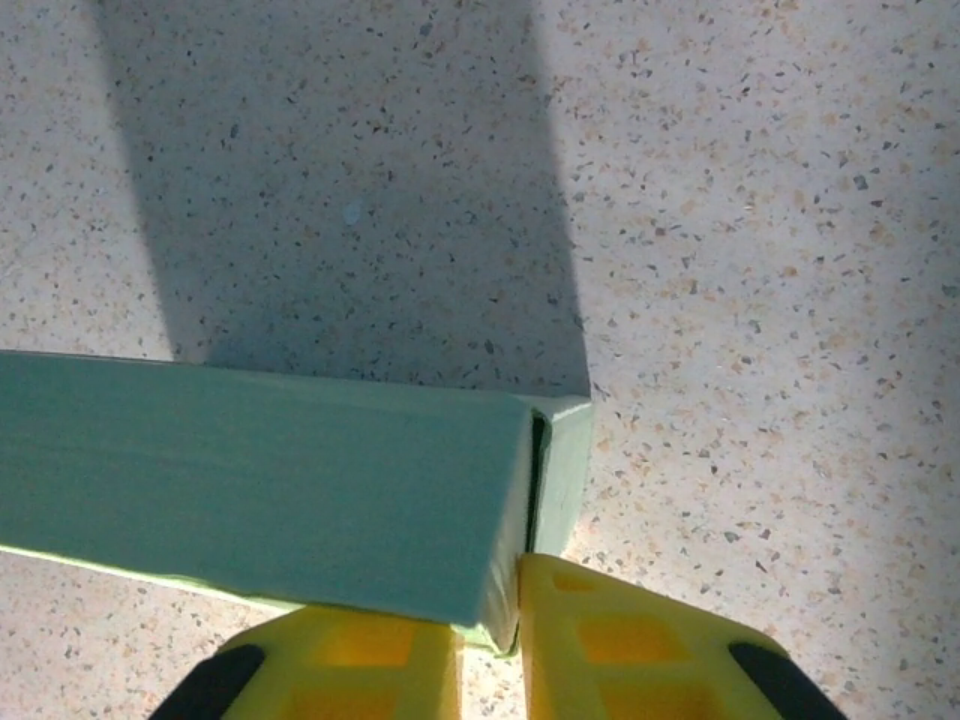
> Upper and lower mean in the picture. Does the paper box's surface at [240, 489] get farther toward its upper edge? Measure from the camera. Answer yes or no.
Yes.
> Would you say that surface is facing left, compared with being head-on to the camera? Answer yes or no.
Yes.
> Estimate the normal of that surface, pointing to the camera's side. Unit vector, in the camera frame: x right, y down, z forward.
x=-0.12, y=-0.73, z=-0.67
